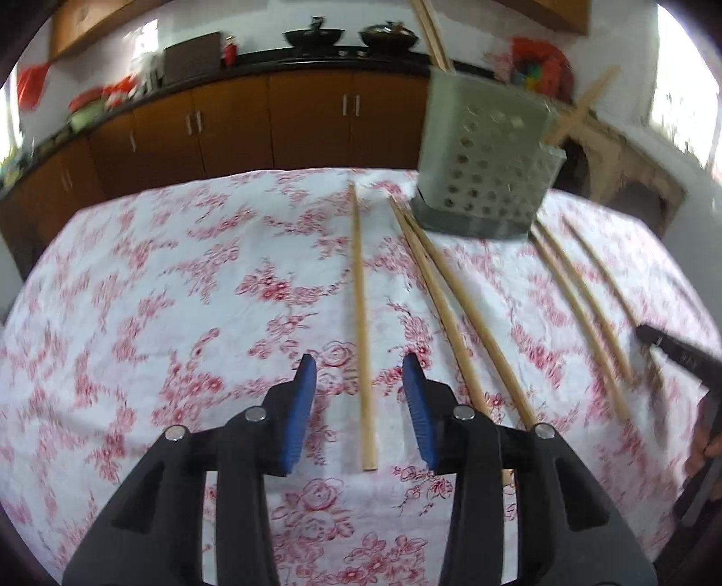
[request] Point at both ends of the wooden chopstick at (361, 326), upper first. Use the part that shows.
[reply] (353, 182) and (369, 470)
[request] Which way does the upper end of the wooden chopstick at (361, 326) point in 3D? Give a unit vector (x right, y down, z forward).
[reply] x=-0.04, y=-0.75, z=0.66
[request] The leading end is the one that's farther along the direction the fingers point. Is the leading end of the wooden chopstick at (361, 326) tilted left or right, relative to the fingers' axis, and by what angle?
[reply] 3 degrees left
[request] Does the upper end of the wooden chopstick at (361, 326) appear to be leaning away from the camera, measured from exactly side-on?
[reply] yep
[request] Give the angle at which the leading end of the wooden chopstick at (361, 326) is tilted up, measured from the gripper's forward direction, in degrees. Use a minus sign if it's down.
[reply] 34
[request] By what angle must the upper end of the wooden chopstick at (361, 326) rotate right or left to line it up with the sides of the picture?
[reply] turn it 3 degrees right
